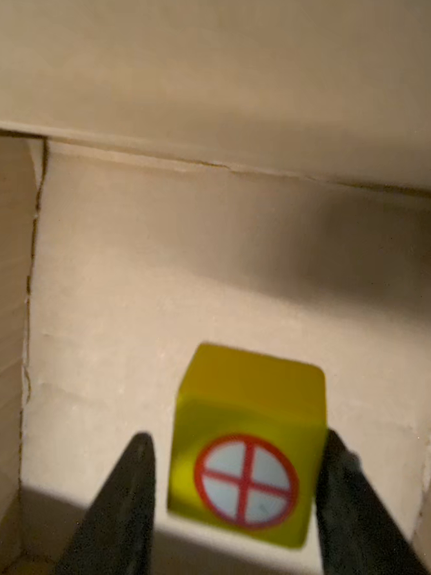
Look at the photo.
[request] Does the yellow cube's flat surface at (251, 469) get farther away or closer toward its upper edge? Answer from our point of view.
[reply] Closer
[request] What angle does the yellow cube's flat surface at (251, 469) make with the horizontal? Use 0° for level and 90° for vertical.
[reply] 8 degrees
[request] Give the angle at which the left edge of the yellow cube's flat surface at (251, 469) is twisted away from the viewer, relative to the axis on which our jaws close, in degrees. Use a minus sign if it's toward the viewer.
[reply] 3
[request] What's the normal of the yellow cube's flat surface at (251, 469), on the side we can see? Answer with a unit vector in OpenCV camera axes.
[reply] (-0.08, 0.22, -0.97)
